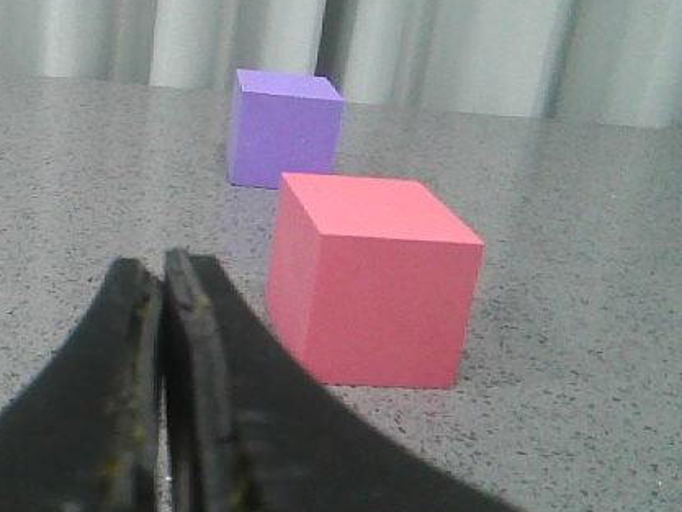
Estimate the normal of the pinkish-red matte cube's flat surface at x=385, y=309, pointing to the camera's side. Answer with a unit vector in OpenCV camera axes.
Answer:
[0.24, 0.46, -0.85]
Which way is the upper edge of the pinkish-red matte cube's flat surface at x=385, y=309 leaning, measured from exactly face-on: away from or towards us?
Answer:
towards
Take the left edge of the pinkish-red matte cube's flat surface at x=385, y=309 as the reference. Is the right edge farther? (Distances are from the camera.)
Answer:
yes
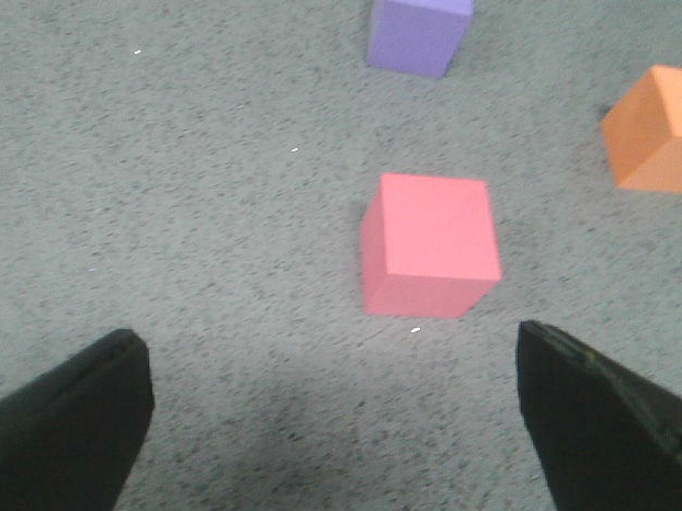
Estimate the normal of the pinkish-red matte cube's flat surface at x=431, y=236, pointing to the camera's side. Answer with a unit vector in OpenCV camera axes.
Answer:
[0.17, -0.42, -0.89]
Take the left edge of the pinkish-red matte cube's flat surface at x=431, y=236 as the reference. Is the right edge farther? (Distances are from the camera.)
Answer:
yes
